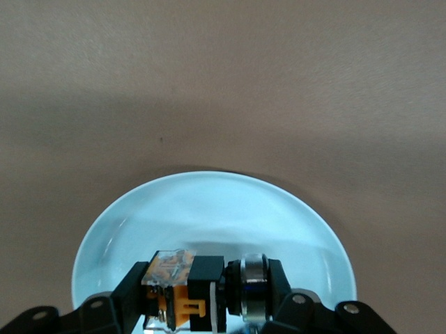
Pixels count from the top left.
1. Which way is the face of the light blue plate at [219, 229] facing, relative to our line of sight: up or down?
Down.
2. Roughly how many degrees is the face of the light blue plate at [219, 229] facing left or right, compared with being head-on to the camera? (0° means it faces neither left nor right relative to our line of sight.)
Left by 5°.
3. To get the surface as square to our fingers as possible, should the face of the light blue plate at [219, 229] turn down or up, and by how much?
Turn it up by 9°.
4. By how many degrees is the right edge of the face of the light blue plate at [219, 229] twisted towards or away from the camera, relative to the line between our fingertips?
Towards the camera by 4°.
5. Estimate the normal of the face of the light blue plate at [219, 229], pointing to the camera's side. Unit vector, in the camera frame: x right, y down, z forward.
[-0.07, 0.23, -0.97]
